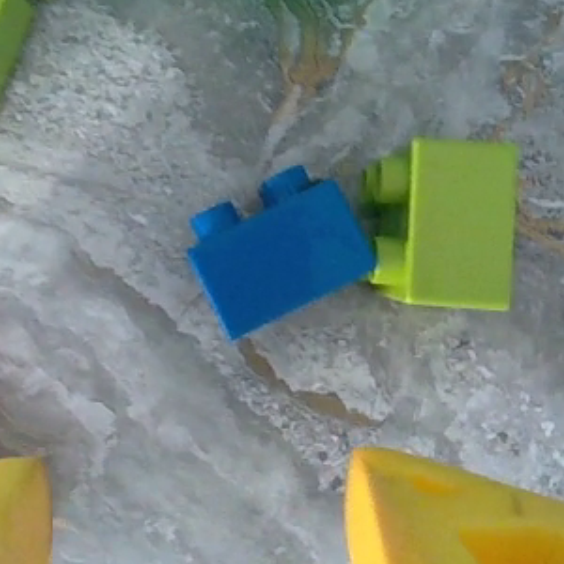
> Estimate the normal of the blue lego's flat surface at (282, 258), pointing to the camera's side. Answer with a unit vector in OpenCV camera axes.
[0.08, 0.05, -1.00]
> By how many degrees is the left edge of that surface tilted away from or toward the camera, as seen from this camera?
4° toward
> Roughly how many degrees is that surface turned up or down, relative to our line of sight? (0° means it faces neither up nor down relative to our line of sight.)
1° down
